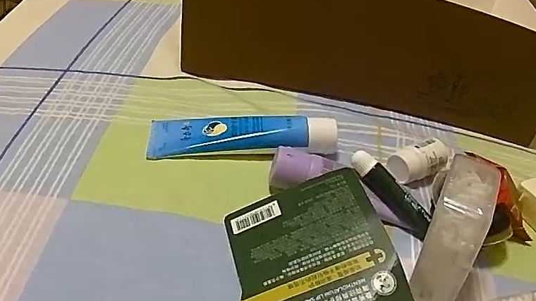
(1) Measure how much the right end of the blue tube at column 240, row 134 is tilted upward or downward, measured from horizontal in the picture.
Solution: 3 degrees up
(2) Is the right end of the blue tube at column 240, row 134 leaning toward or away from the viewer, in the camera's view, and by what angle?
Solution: 5 degrees toward
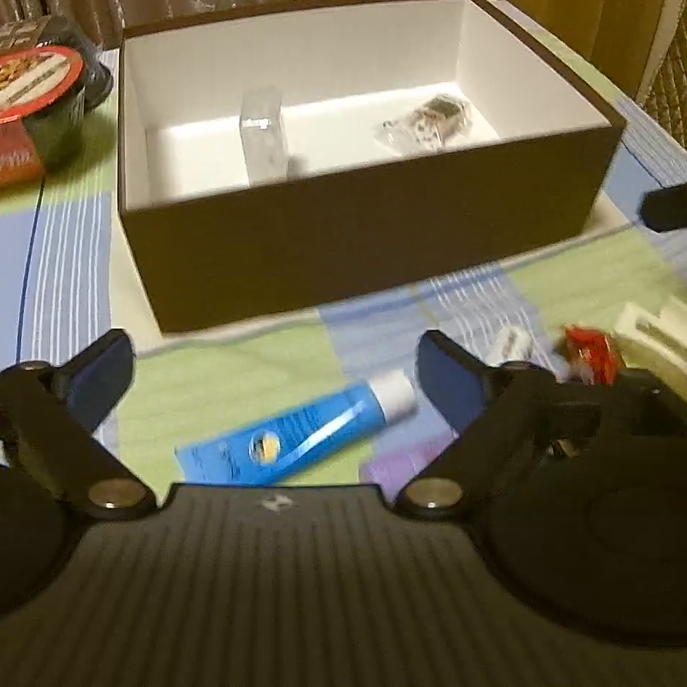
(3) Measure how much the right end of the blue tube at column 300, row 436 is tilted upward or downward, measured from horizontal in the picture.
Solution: 23 degrees up
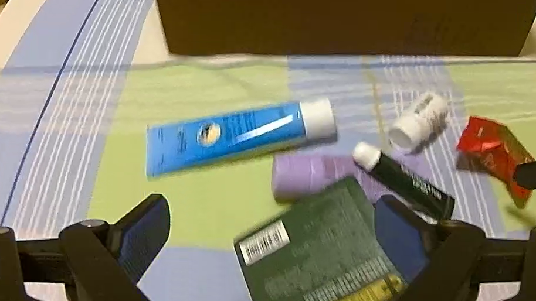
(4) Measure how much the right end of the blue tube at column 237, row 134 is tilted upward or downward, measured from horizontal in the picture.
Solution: 11 degrees up
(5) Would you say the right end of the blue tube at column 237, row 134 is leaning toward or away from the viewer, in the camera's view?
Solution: toward
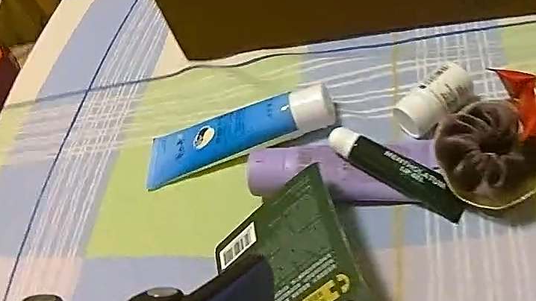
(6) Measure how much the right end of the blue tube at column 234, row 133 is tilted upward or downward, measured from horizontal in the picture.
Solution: 20 degrees up
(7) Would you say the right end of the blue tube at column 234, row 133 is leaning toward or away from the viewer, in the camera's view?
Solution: toward
